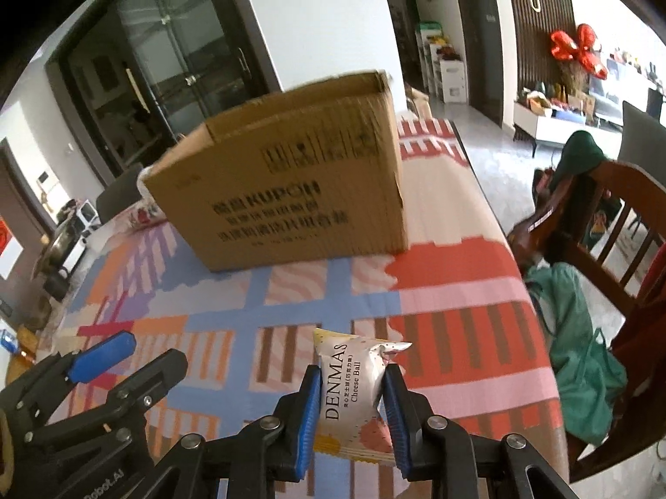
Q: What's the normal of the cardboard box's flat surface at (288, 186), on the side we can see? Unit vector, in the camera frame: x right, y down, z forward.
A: [-0.11, 0.74, -0.67]
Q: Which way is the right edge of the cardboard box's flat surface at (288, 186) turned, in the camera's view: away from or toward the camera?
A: toward
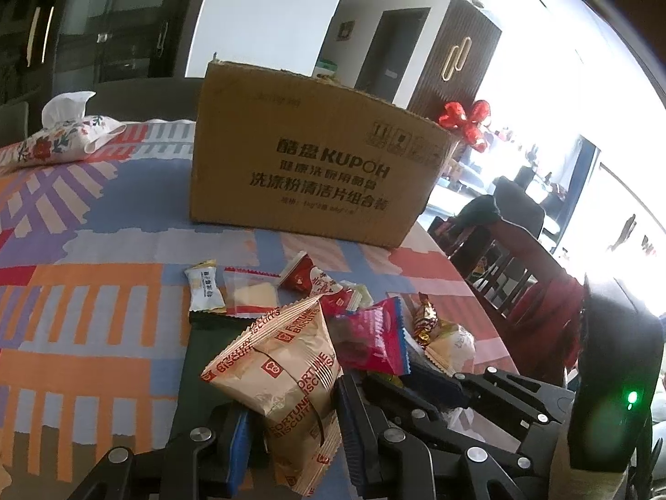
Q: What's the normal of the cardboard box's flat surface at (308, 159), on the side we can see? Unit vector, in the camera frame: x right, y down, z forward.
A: [0.21, 0.65, -0.73]
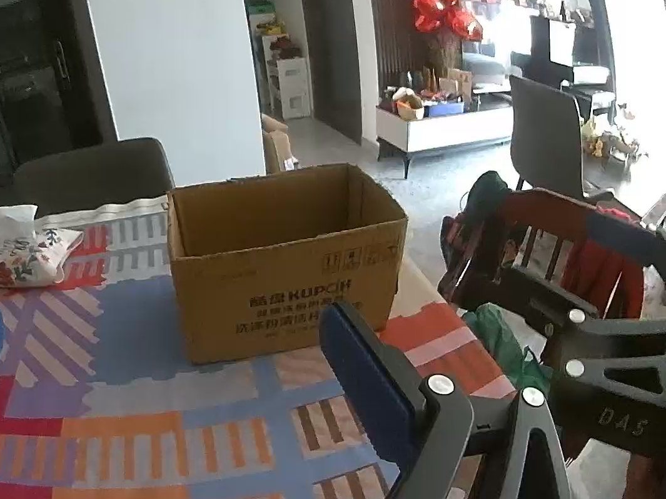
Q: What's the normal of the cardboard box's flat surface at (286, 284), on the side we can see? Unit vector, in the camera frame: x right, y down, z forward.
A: [0.34, 0.57, -0.75]
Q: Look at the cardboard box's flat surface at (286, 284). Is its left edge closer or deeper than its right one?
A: closer
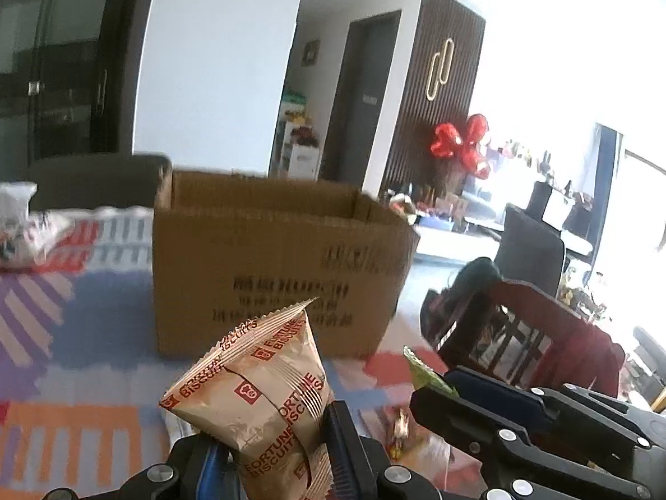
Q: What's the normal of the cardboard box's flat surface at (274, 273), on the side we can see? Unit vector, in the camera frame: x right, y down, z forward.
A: [0.30, 0.45, -0.84]
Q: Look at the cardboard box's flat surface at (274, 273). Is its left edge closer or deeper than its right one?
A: closer
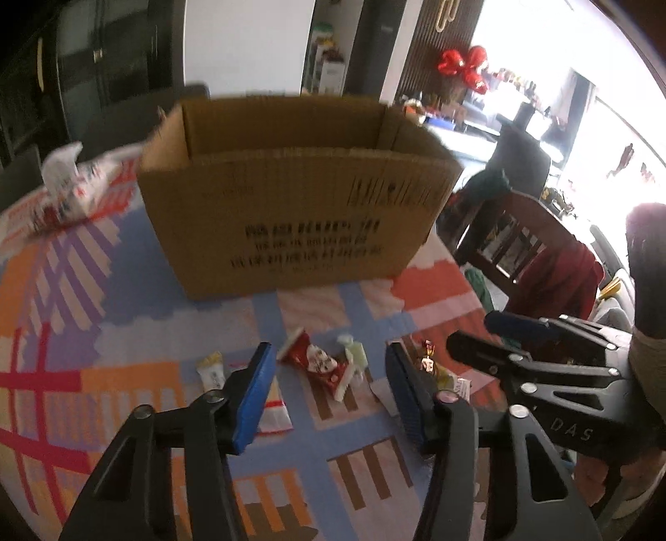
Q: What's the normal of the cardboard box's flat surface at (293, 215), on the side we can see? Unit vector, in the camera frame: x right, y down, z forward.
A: [0.24, 0.81, -0.53]
